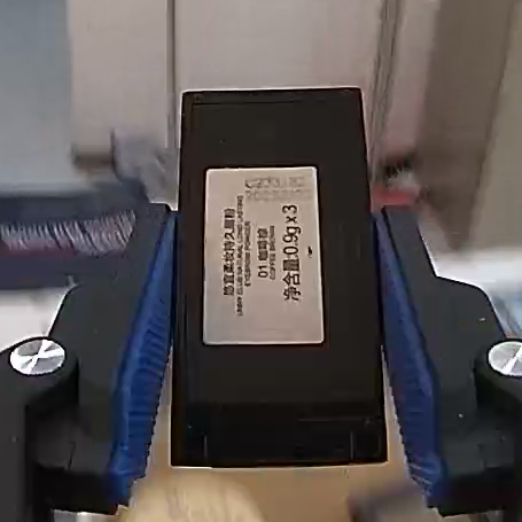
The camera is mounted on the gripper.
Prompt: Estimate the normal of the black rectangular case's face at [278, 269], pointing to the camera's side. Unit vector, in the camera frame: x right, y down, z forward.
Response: [-0.07, -0.37, -0.93]

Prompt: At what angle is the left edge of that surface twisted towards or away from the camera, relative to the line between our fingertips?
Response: 4 degrees away

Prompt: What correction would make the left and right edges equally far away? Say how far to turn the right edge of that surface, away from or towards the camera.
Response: turn it 3 degrees away from the camera

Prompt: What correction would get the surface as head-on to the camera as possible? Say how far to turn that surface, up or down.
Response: turn it 21 degrees down

